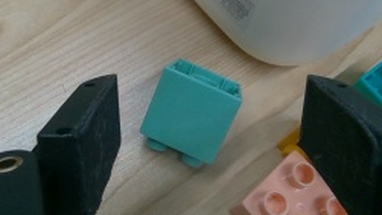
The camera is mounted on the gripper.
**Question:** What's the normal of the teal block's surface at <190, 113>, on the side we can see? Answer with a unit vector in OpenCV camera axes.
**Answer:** x=-0.12, y=0.24, z=-0.96

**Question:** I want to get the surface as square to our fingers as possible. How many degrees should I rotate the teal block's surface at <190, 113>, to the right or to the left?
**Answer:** turn it 9 degrees to the right

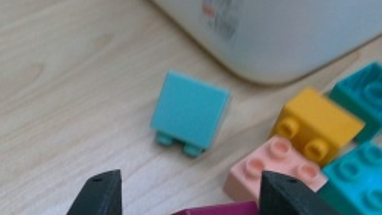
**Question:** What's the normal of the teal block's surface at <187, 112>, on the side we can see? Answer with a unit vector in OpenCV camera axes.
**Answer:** x=-0.18, y=-0.05, z=-0.98

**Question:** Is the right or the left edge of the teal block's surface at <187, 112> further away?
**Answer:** the left edge

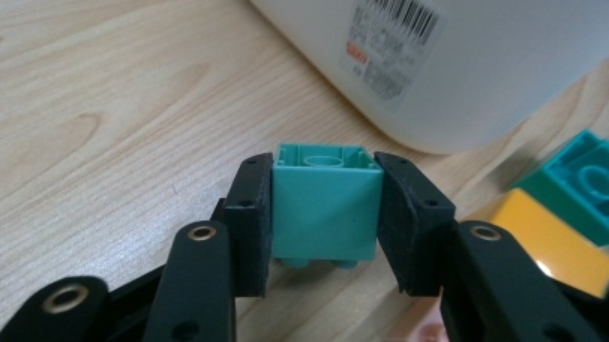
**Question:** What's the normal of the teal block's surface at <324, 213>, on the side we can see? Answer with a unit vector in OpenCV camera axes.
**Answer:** x=0.04, y=0.16, z=-0.99

